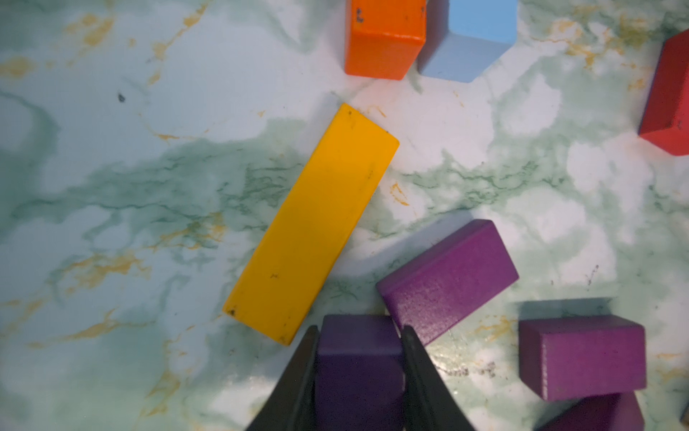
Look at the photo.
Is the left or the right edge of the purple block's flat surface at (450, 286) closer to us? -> the left edge
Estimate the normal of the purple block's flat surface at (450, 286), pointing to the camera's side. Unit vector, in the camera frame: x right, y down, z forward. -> x=0.12, y=0.02, z=-0.99
